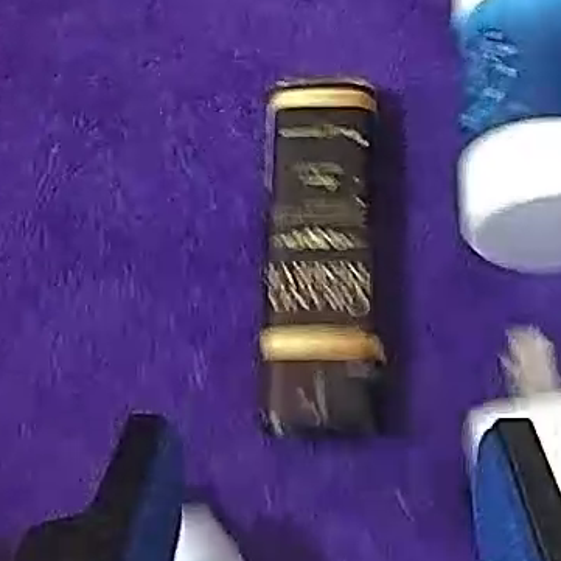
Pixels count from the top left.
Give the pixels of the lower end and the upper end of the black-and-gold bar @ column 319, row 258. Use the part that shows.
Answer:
column 318, row 437 and column 319, row 78
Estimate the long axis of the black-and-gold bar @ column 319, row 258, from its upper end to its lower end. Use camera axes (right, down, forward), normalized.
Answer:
[-0.02, 0.92, -0.39]
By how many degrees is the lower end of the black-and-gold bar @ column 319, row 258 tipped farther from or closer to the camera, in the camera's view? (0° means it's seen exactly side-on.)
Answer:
closer by 25°
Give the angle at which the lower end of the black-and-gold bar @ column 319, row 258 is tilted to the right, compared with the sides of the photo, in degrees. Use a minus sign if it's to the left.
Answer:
0
